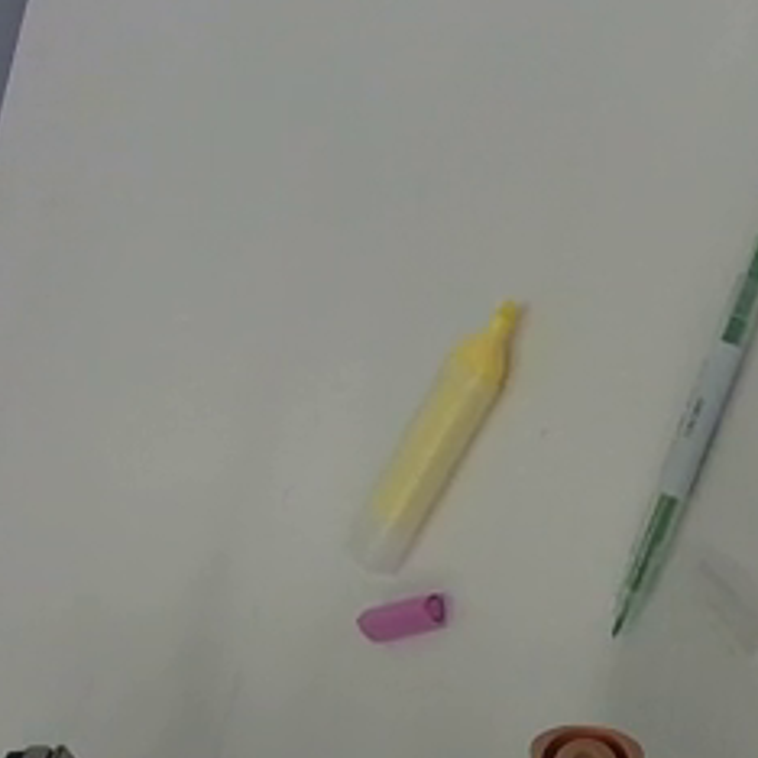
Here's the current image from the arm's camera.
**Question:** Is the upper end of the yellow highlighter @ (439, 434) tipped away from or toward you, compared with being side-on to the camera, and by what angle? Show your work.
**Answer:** Ends: upper (514, 301); lower (365, 565)
Axis, lower to upper (right, down, forward): [0.49, -0.87, -0.09]
Result: Toward me by 6°

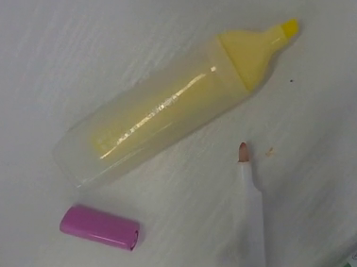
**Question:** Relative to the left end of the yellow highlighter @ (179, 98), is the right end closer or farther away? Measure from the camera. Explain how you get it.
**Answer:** Ends: right (297, 23); left (65, 172)
Axis, left to right (right, down, forward): [0.82, -0.51, -0.27]
Result: Closer

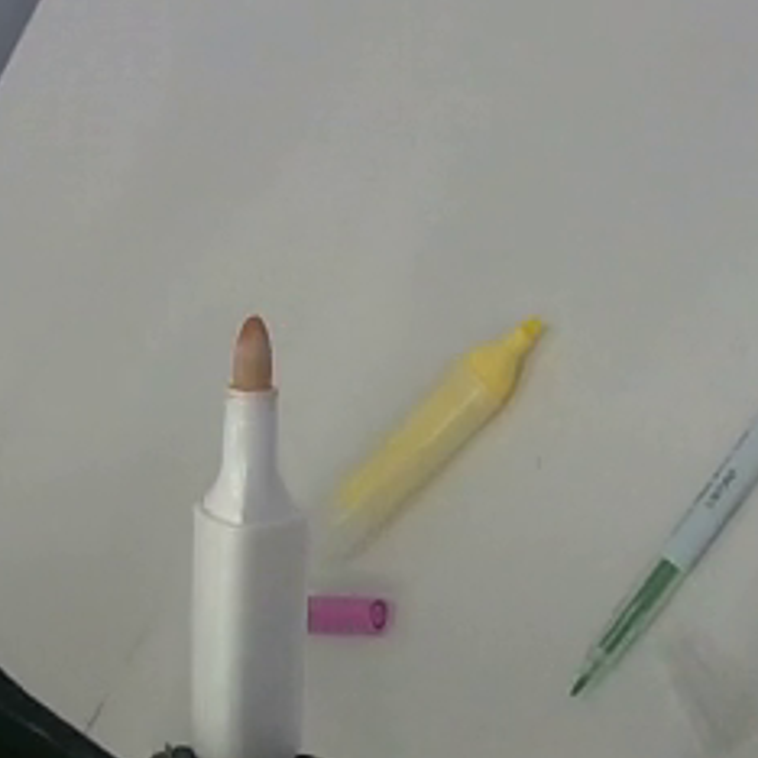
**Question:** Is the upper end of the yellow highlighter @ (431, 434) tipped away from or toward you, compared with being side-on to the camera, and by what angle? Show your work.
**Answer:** Ends: upper (542, 321); lower (325, 543)
Axis, lower to upper (right, down, forward): [0.69, -0.72, -0.08]
Result: Toward me by 5°

